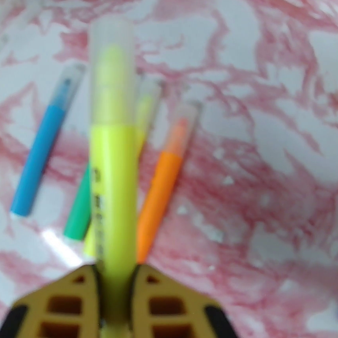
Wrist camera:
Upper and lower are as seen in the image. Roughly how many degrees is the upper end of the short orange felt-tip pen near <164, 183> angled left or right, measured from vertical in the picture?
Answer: 19° right
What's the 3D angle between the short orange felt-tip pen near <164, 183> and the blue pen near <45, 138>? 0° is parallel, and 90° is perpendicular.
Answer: 1°
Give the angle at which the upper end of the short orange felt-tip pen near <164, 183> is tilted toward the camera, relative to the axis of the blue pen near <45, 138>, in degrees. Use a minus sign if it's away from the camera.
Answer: -1
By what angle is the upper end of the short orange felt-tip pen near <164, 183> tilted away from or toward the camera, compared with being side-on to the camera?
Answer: 5° away
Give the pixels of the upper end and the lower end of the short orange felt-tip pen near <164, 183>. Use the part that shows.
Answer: <189, 102> and <135, 262>
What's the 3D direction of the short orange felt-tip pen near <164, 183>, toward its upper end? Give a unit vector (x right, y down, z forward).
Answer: x=0.31, y=-0.94, z=0.13
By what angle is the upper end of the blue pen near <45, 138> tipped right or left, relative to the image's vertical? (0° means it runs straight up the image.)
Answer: 21° right
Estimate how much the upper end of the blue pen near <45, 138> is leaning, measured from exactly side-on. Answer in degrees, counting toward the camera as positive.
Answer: -4
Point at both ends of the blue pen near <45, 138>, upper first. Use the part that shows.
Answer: <77, 64> and <18, 215>
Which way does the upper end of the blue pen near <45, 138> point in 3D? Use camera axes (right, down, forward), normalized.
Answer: x=0.32, y=-0.94, z=0.12
